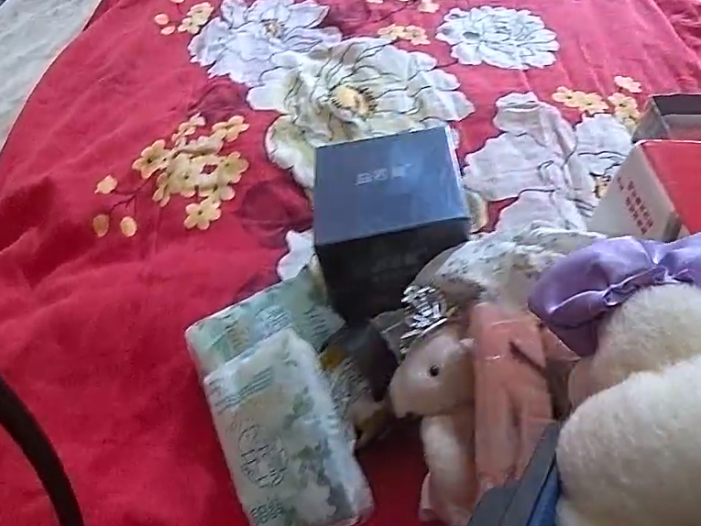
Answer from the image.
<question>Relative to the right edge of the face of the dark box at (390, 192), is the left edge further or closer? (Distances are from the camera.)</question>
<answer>further</answer>
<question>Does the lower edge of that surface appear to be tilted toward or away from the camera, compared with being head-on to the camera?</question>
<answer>toward the camera</answer>
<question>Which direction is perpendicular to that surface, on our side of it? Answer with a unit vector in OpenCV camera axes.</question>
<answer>x=-0.19, y=-0.64, z=-0.74</answer>
